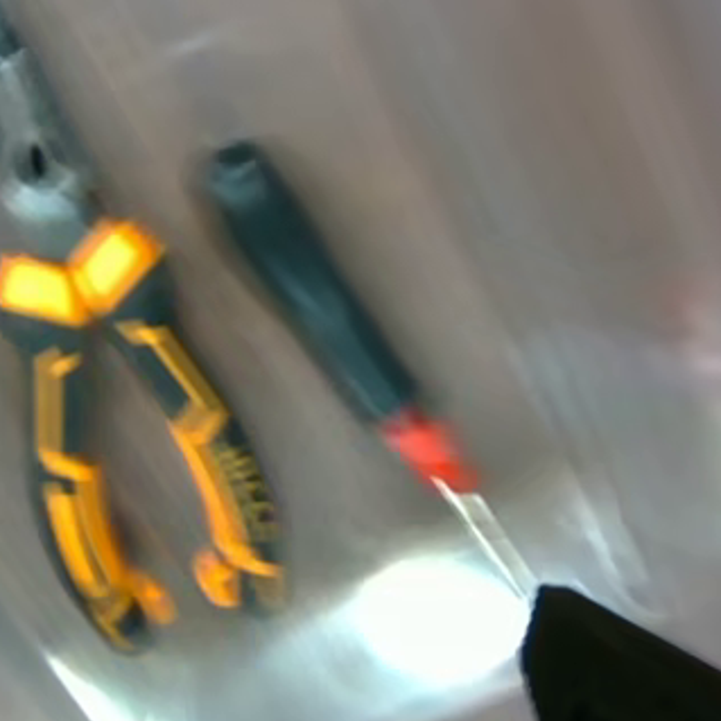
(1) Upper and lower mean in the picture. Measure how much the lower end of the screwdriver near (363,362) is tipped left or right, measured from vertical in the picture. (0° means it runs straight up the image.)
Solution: right by 36°
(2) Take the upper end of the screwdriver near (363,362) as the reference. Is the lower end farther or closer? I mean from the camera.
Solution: farther
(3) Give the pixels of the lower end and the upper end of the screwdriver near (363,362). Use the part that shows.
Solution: (530,593) and (211,155)
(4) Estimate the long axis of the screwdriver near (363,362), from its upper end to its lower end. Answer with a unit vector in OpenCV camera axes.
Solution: [0.51, 0.72, 0.48]
